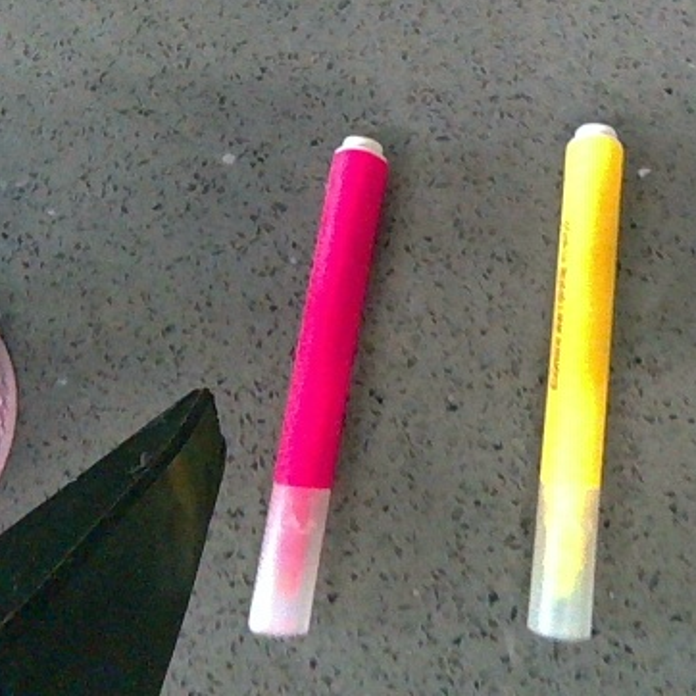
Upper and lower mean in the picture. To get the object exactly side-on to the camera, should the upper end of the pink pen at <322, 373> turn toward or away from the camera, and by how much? turn it 3 deg toward the camera
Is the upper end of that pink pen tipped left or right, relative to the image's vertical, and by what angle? 10 deg right
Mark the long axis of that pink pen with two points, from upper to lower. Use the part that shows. <364, 138> and <276, 635>
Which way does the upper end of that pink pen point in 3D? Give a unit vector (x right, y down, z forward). x=0.16, y=-0.98, z=0.08
